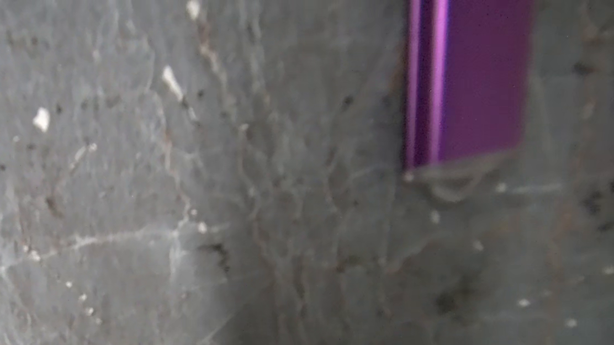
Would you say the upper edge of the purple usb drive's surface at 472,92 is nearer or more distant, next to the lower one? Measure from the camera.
more distant
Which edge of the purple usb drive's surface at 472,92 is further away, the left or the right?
right
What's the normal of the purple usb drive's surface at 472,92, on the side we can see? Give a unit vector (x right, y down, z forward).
[0.51, -0.08, -0.85]
